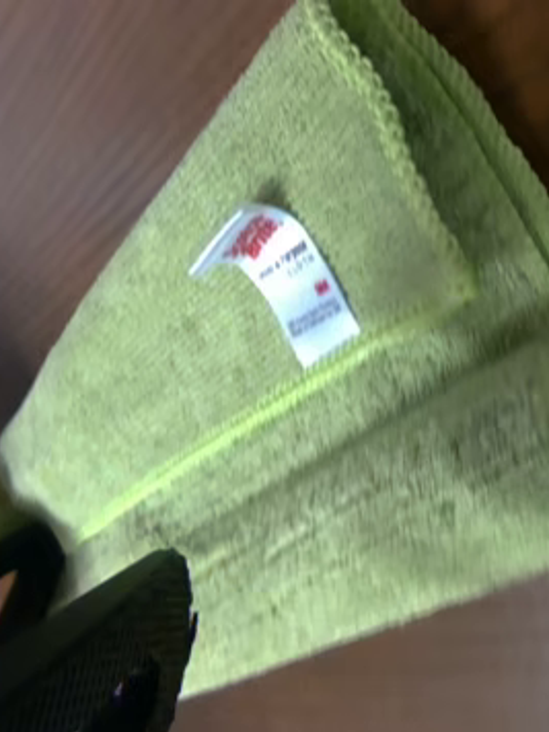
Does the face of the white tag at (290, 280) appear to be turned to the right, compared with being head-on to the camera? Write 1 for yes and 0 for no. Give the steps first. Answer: Normal (right, down, forward): (-0.71, 0.30, -0.63)
Result: 0
